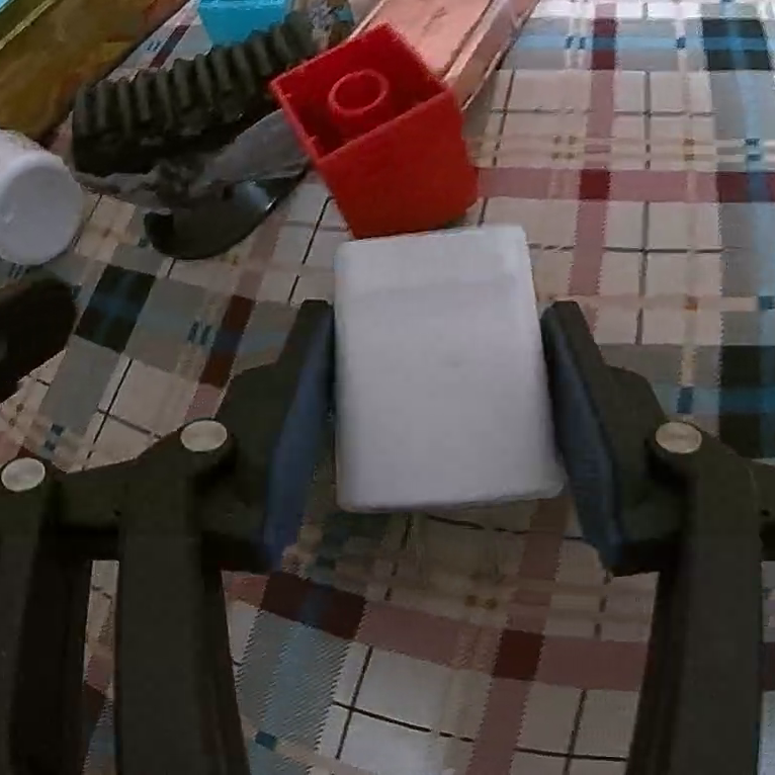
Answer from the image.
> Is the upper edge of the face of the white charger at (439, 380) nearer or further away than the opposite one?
Further away.
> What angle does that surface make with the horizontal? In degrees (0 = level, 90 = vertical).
10°.
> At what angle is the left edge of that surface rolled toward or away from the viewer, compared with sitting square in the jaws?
Away from the viewer by 6°.
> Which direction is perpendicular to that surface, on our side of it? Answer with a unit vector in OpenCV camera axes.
[-0.17, -0.25, -0.95]
